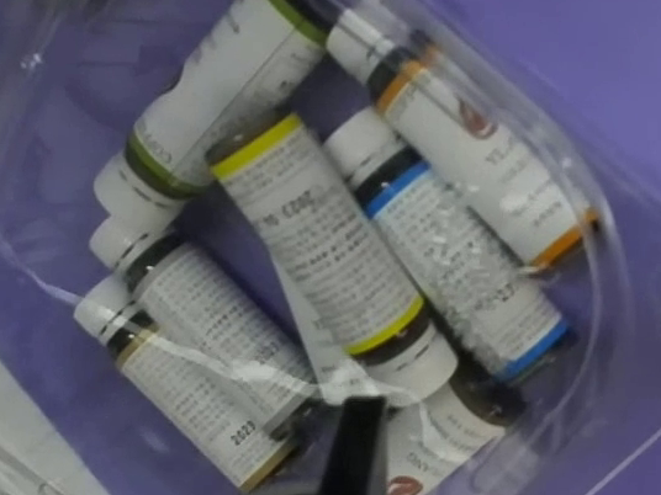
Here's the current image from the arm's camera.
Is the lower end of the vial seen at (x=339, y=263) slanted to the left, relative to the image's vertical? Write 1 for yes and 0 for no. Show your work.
Ends: lower (x=433, y=392); upper (x=239, y=127)
Result: 0
